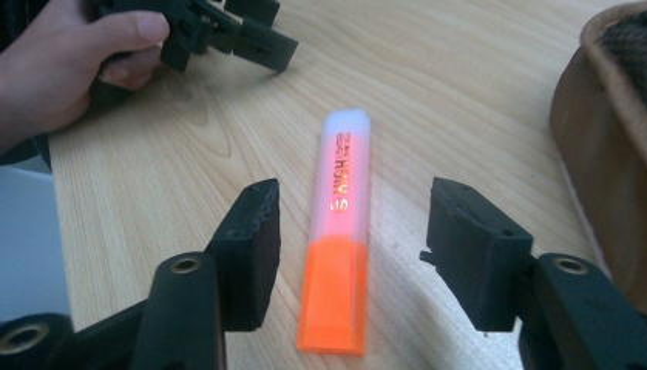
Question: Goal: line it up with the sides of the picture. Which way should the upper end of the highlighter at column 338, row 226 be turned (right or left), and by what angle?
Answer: Turn it left by 3 degrees.

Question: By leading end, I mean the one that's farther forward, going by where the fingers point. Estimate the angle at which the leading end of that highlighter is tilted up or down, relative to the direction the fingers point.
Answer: Up by 36 degrees.

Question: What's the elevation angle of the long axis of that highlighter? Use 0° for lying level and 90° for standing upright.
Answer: 1 degree.

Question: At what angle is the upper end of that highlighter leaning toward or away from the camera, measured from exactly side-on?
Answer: Away by 33 degrees.

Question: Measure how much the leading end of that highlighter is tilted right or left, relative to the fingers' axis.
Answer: Right by 5 degrees.

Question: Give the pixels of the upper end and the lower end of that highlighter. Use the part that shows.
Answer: column 344, row 109 and column 331, row 353

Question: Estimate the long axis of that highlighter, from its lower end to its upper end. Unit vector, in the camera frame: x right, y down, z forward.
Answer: (0.07, -0.81, 0.58)

